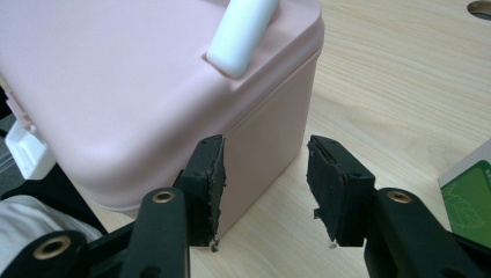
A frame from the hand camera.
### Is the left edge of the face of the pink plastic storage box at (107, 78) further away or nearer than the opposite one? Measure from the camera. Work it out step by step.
Normal (right, down, forward): x=-0.09, y=-0.49, z=-0.86
Result: Further away

